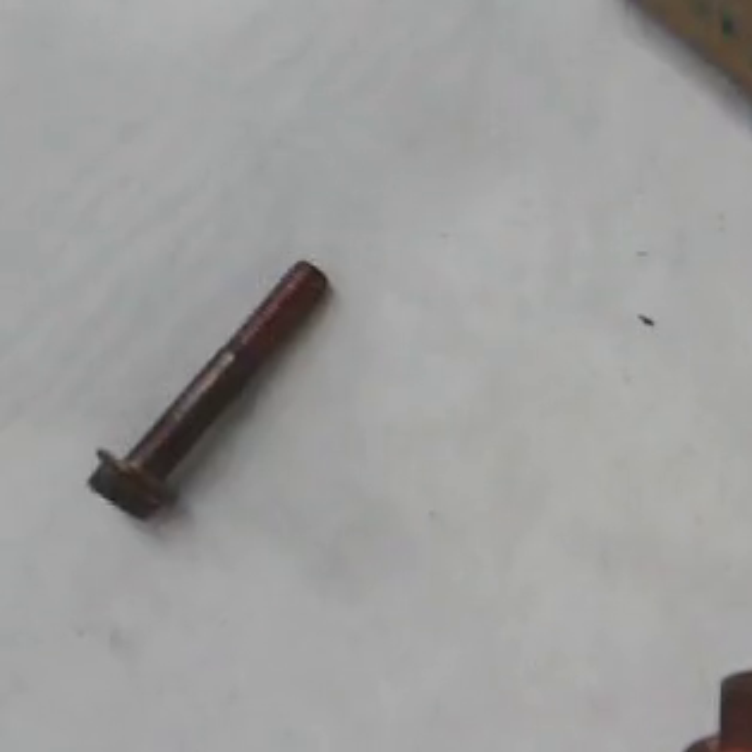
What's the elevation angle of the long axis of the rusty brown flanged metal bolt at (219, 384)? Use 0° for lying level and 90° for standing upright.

5°

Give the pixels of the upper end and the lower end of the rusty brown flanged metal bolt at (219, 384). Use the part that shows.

(318, 270) and (114, 504)

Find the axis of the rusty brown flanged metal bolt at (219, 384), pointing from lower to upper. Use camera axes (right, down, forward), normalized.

x=0.61, y=-0.77, z=0.16

